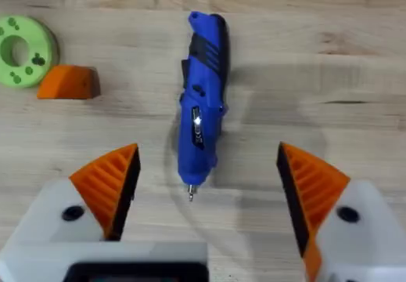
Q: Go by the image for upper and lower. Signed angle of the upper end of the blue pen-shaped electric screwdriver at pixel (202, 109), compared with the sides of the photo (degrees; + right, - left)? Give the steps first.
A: Ends: upper (214, 14); lower (190, 200)
Result: 7
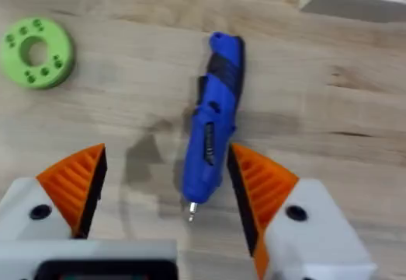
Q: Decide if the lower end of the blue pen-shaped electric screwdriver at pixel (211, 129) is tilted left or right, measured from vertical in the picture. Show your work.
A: Ends: lower (190, 221); upper (233, 34)
Result: left
